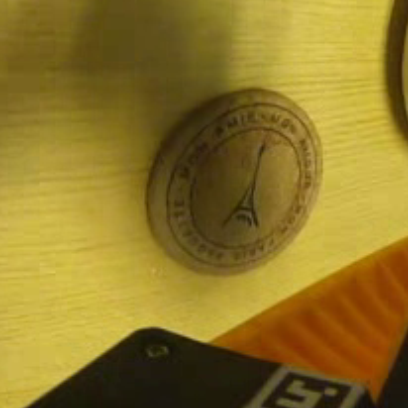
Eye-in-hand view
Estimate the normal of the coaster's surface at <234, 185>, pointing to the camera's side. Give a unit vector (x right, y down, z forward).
(0.59, 0.36, -0.73)
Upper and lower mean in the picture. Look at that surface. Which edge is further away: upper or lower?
lower
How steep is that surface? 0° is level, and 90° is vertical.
2°
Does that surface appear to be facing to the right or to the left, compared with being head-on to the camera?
right
